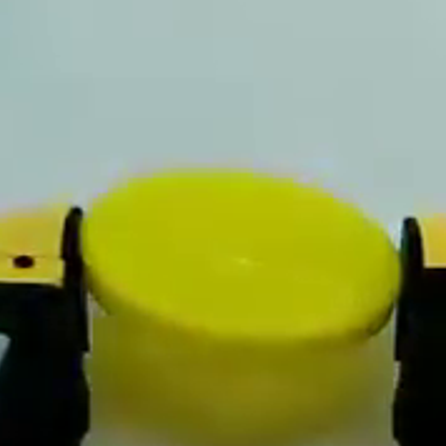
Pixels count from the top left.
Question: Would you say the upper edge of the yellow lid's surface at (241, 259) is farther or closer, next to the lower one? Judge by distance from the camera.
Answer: Farther

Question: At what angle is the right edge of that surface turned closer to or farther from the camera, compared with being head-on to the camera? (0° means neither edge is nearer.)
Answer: 6° farther

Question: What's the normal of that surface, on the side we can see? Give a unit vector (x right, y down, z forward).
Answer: [0.06, -0.76, -0.65]

